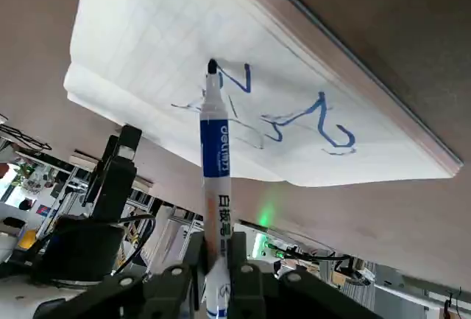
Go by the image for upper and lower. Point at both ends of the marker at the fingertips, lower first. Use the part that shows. (219, 318) and (212, 59)
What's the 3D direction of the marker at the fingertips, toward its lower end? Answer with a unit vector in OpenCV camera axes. [0.03, 0.99, 0.11]
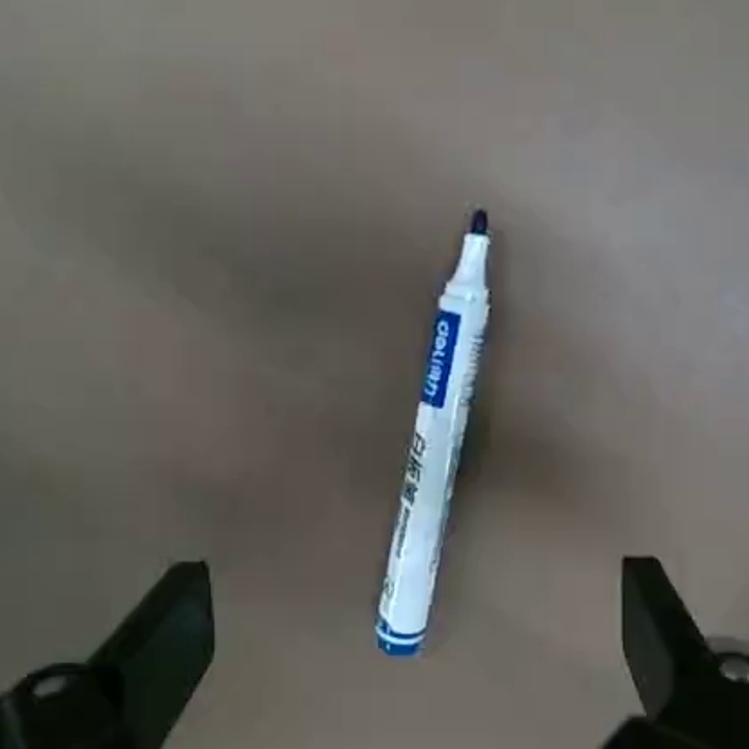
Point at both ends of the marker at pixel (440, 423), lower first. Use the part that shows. (394, 655) and (482, 211)
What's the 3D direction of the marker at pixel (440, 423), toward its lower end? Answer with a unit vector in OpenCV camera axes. [-0.17, 0.96, 0.21]
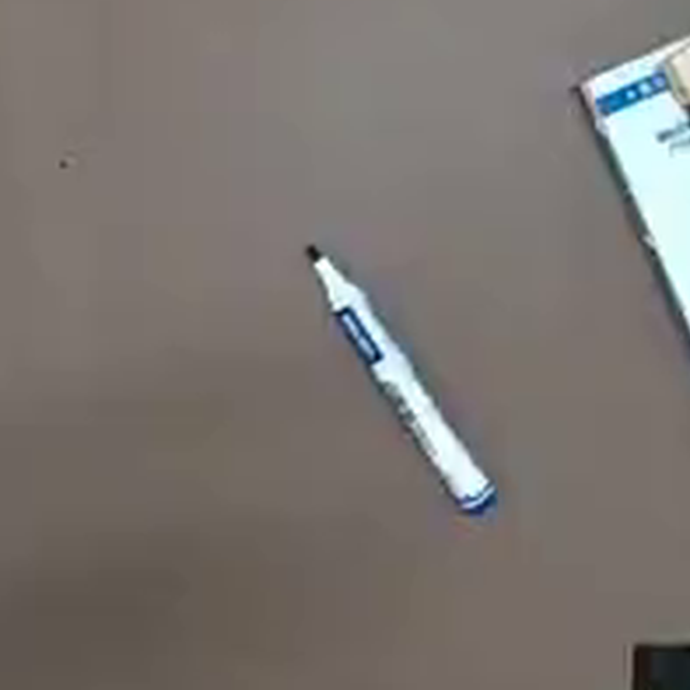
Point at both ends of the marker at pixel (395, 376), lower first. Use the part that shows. (483, 510) and (309, 247)
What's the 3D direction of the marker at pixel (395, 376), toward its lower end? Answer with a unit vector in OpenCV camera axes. [0.55, 0.83, 0.09]
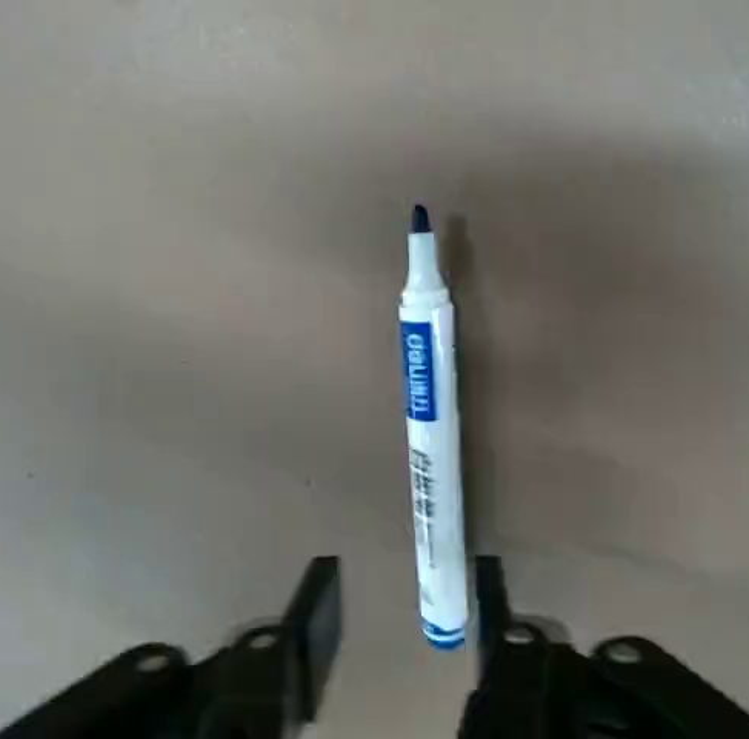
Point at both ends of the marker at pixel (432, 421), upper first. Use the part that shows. (419, 205) and (447, 649)
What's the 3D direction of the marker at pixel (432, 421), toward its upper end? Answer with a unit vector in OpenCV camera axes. [-0.08, -0.97, -0.24]
